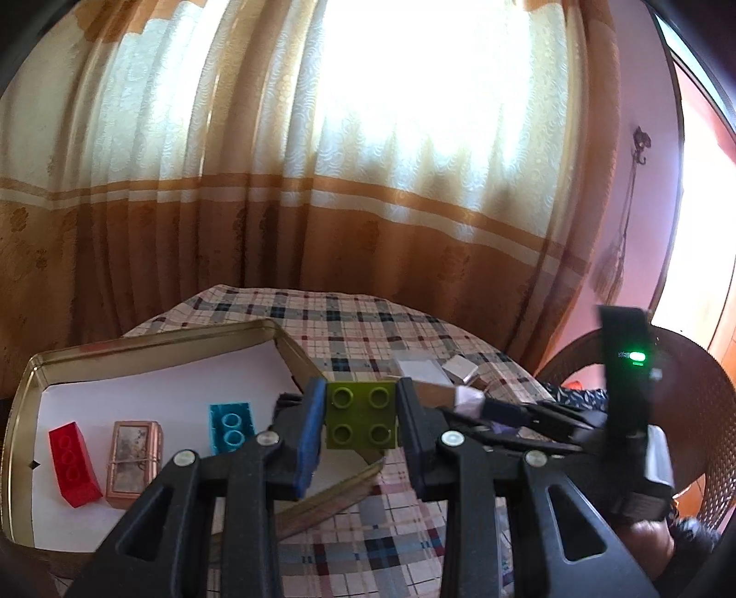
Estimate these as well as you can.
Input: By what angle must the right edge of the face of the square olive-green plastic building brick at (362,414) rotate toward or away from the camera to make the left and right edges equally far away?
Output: turn it 1° away from the camera
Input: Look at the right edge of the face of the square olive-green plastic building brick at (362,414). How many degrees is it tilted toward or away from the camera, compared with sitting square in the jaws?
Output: 2° toward
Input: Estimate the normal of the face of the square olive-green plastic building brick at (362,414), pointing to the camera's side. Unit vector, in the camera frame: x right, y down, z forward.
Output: x=0.00, y=-0.22, z=-0.98
